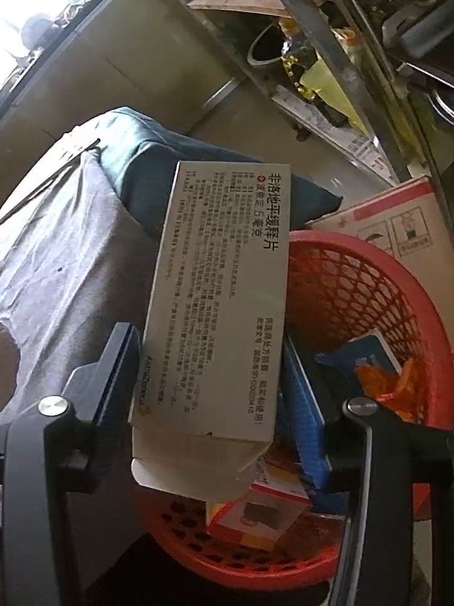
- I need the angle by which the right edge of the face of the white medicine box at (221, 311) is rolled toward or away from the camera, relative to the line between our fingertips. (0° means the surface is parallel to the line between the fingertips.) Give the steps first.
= Normal (right, down, forward): [-0.15, -0.39, -0.91]
Line between the fingertips: [1.00, 0.00, 0.07]
Result: toward the camera by 12 degrees
